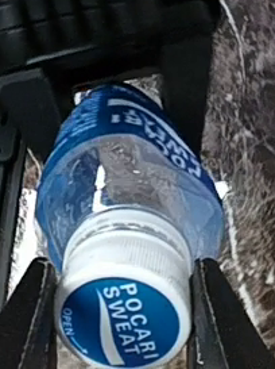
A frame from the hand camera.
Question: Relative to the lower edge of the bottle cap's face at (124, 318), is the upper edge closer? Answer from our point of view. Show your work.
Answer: Normal (right, down, forward): x=-0.07, y=0.42, z=-0.90
Result: Yes.

